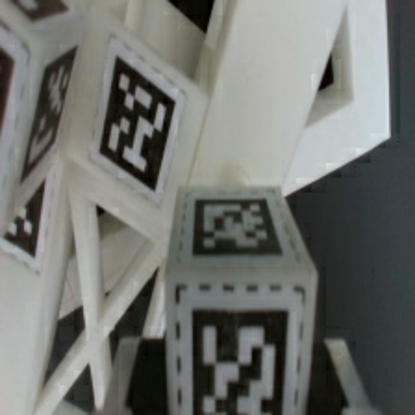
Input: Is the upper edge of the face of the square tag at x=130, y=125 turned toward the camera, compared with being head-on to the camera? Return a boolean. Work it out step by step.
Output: Normal (right, down, forward): x=0.01, y=0.40, z=-0.92
Result: true
